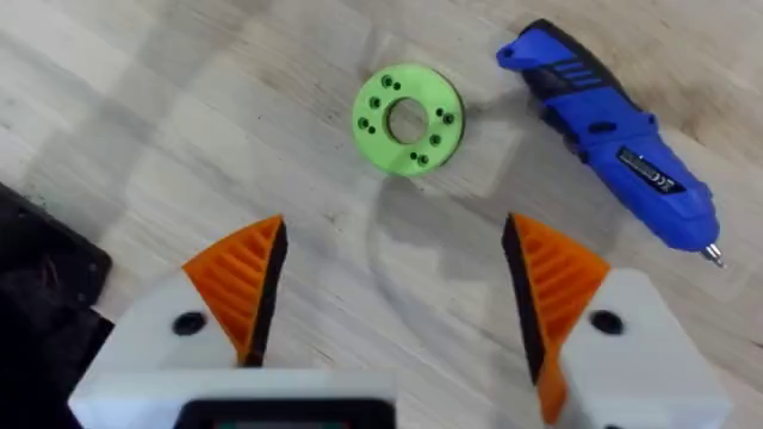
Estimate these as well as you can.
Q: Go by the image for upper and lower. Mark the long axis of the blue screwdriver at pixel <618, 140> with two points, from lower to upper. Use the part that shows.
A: <717, 269> and <528, 25>
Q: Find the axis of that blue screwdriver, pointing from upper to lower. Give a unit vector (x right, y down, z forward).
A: (0.61, 0.79, 0.00)
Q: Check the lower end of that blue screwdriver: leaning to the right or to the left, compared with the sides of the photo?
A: Right.
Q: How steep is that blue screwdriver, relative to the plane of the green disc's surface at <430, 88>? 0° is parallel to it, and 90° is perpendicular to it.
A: 2 deg.
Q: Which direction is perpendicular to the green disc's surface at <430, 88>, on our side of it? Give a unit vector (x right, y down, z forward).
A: (-0.22, 0.20, -0.95)
